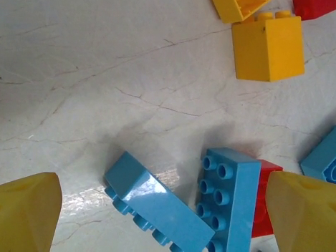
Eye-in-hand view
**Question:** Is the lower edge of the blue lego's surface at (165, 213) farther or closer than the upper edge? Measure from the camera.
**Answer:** farther

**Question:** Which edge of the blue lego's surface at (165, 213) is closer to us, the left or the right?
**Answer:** left

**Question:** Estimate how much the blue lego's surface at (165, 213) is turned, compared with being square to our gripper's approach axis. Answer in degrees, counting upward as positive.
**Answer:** 21

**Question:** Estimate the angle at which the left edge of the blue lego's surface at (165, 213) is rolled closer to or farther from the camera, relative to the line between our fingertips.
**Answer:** 25 degrees closer

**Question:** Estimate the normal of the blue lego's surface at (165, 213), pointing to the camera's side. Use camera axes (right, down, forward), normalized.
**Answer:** (0.45, 0.22, -0.87)

